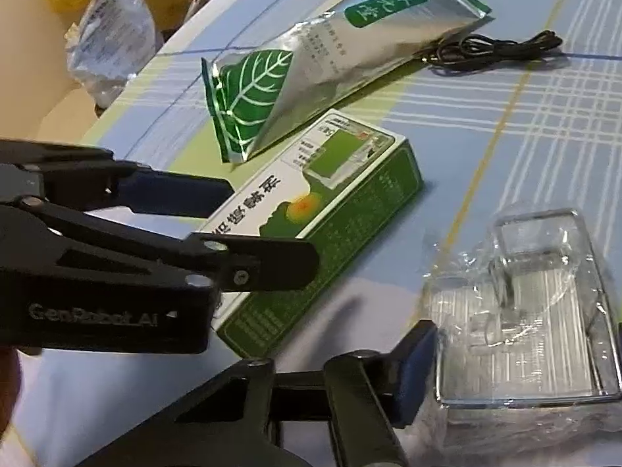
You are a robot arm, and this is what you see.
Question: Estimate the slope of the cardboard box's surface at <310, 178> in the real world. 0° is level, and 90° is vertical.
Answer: 3 degrees

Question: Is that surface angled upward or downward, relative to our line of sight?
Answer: Upward

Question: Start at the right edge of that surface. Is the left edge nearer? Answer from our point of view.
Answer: No

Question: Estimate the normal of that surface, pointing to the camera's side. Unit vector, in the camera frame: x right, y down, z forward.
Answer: [-0.37, -0.60, -0.71]

